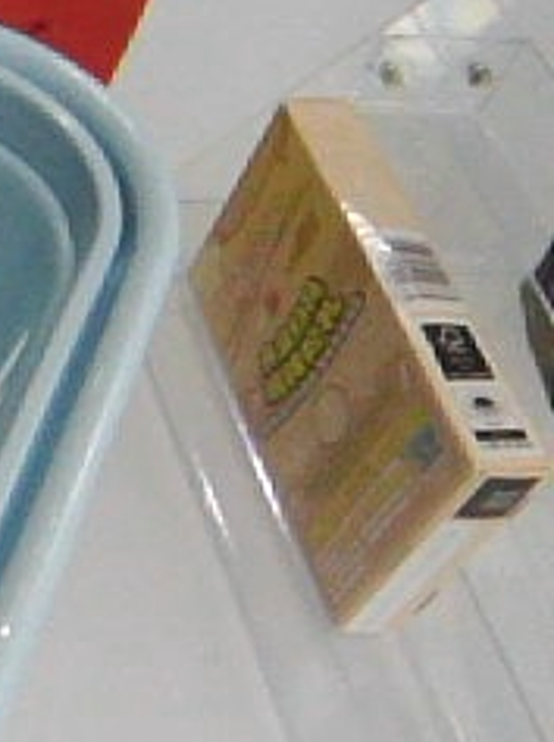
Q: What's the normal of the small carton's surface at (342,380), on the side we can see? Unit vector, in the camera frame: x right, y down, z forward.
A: [-0.86, -0.02, -0.51]
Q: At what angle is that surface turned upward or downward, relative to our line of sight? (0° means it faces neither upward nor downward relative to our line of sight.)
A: 2° up
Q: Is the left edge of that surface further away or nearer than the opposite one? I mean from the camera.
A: further away
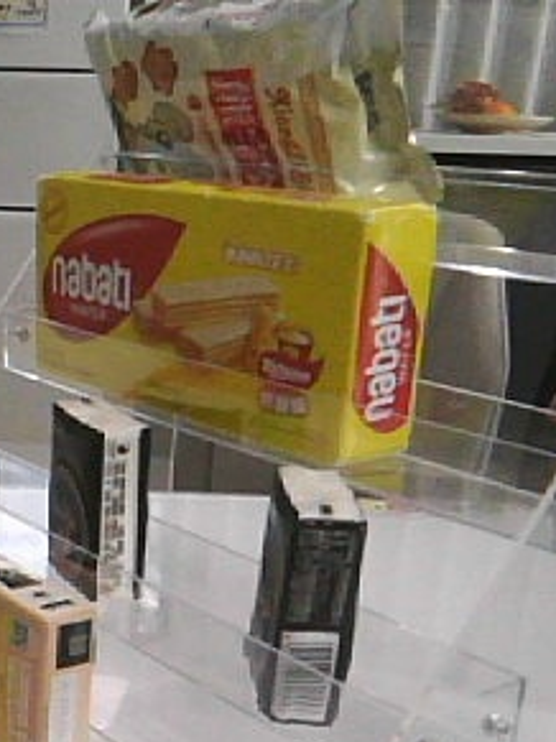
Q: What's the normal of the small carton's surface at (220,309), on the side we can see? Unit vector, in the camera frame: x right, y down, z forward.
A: [-0.71, 0.11, -0.70]
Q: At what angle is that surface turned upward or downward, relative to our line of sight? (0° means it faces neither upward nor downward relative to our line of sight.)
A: 7° down
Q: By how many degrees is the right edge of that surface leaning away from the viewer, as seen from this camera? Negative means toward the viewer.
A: -48
